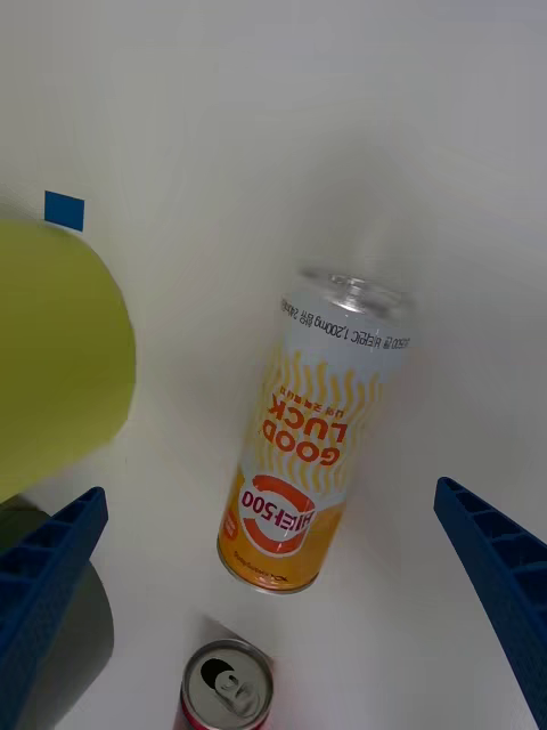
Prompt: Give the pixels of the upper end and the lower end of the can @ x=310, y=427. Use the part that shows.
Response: x=359, y=276 and x=258, y=588

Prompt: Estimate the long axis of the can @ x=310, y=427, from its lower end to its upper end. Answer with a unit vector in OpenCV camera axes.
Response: (0.25, -0.90, -0.35)

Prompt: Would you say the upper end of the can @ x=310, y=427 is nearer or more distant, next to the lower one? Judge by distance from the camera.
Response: Nearer

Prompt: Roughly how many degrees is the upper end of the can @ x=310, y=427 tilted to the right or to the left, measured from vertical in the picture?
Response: 18° right

